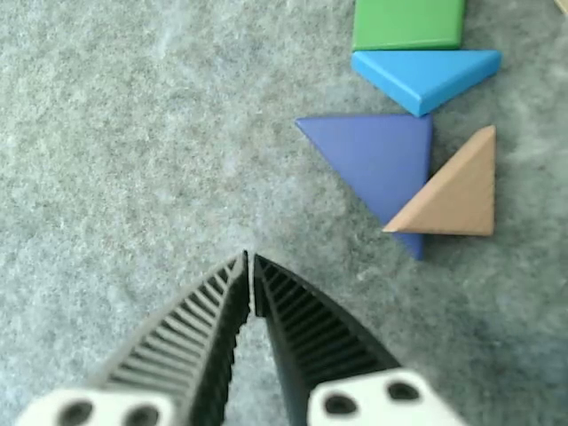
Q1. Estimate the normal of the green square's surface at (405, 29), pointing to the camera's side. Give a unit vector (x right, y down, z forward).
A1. [-0.27, -0.02, -0.96]

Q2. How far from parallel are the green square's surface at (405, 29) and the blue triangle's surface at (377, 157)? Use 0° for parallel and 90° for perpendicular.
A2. 3°

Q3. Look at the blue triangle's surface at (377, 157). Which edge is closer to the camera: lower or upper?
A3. the lower edge

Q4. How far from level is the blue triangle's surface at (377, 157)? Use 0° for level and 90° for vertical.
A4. 2°

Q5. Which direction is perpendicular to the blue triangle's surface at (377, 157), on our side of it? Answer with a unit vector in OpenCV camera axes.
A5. [-0.26, -0.07, -0.96]

